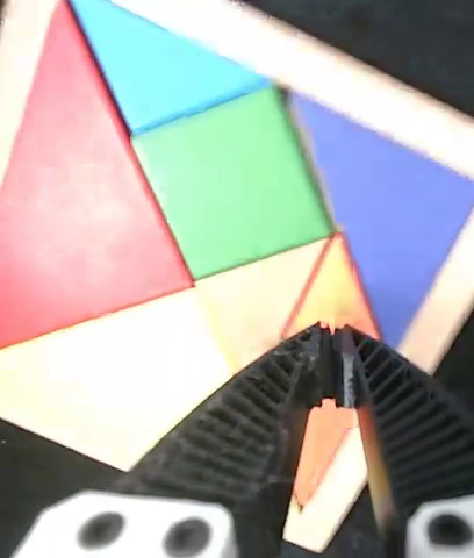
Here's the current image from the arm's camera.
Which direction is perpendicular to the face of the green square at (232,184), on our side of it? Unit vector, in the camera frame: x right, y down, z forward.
(-0.26, 0.29, -0.92)
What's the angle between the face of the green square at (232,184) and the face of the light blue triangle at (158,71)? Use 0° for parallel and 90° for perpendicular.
0°.
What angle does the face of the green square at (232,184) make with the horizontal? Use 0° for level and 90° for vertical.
1°.
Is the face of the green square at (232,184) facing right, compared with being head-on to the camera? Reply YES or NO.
NO
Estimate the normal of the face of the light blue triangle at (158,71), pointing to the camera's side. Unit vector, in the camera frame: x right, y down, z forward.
(-0.26, 0.29, -0.92)
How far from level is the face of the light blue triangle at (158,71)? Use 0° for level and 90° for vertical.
0°.
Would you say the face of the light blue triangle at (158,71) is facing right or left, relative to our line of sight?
Left.
